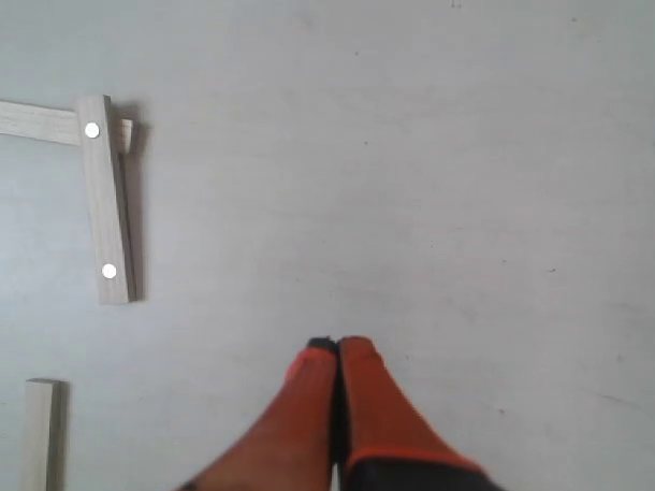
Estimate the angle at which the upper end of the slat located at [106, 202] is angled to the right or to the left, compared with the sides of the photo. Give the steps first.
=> Ends: upper [93, 96]; lower [117, 304]
Result: to the left by 6°
